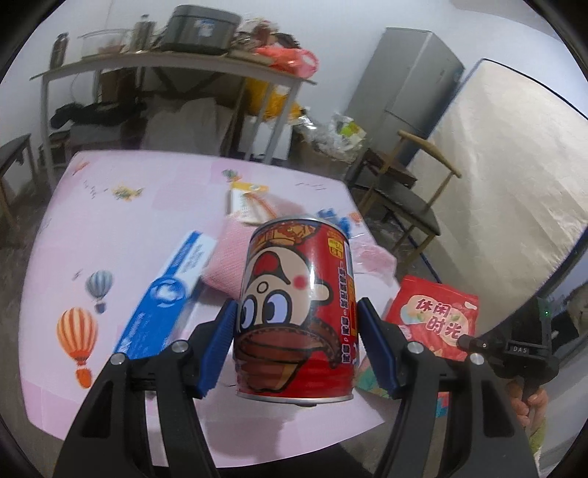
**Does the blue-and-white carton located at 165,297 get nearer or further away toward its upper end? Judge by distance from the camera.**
Further away.

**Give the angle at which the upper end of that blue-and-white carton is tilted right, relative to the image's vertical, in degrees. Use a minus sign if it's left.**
30

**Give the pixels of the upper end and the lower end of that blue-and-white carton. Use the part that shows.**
206,233 and 131,364

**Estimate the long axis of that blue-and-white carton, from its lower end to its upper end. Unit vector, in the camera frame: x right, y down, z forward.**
[0.14, -0.61, 0.78]

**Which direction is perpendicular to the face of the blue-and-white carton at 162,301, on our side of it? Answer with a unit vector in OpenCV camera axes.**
[0.33, -0.71, -0.62]

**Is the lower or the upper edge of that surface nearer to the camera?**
Lower.

